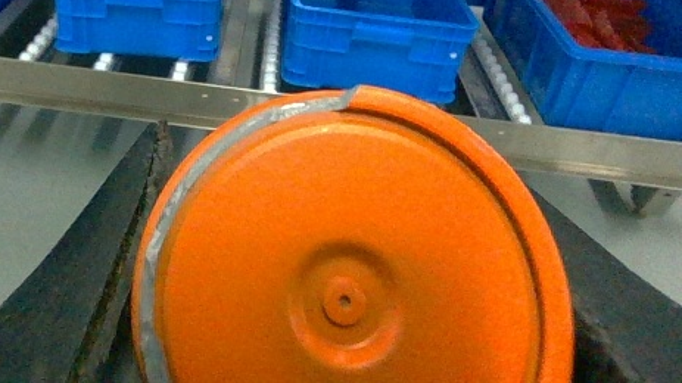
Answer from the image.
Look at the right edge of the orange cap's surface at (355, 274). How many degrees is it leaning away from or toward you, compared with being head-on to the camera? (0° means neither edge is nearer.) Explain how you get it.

Normal (right, down, forward): x=0.12, y=0.16, z=-0.98
Result: 8° away from me

